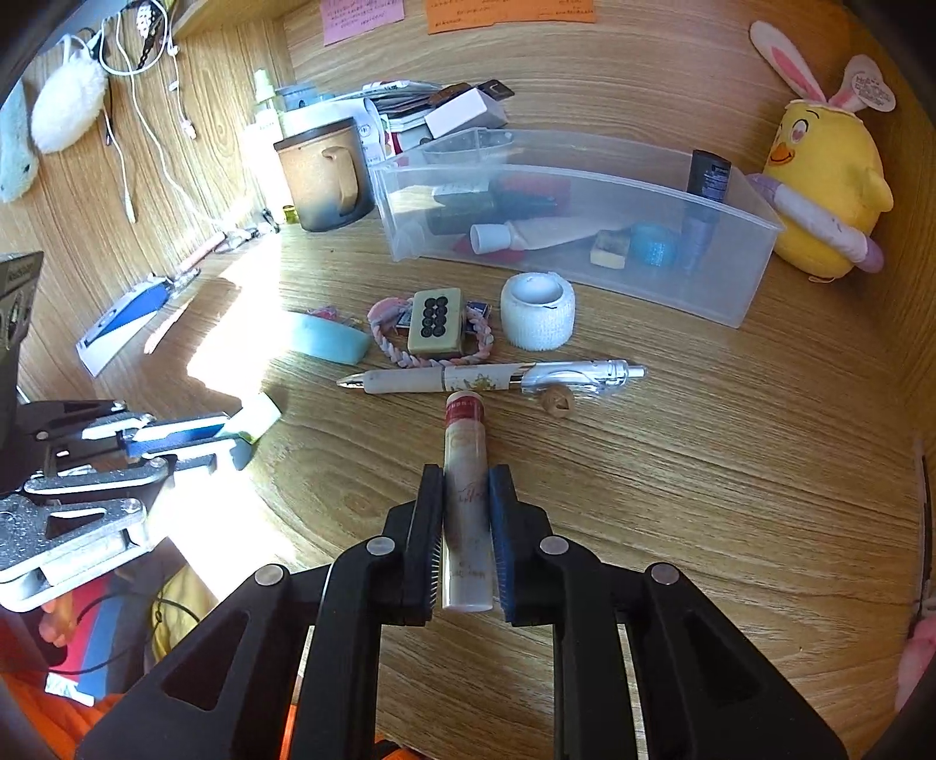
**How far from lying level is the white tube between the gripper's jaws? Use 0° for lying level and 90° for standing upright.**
2 deg

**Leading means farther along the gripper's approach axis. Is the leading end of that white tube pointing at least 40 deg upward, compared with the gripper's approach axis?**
No

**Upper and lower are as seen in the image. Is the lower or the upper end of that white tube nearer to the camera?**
Lower

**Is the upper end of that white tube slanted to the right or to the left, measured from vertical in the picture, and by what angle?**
Left by 1 deg

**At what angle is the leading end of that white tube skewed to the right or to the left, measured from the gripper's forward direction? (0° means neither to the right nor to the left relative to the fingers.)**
Left by 1 deg

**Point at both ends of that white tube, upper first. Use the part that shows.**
(x=462, y=391) and (x=468, y=612)

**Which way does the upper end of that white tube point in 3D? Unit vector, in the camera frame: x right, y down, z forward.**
[-0.03, -0.70, 0.71]

